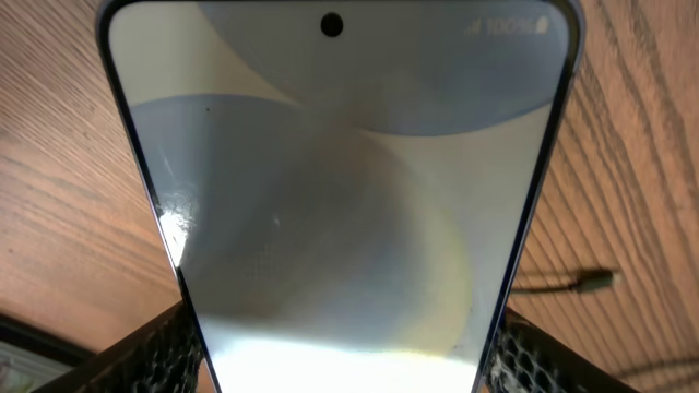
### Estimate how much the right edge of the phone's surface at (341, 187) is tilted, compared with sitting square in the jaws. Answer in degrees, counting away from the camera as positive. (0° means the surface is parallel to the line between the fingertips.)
-2

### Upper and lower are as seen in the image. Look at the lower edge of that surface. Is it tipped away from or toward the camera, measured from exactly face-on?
Away.

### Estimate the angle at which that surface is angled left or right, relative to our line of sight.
Left by 4°.

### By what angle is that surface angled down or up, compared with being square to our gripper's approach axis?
Down by 1°.

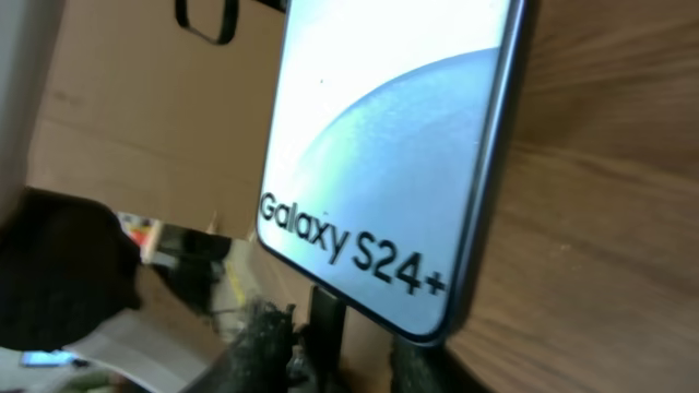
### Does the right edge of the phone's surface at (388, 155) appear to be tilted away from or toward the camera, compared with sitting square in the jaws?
Toward.

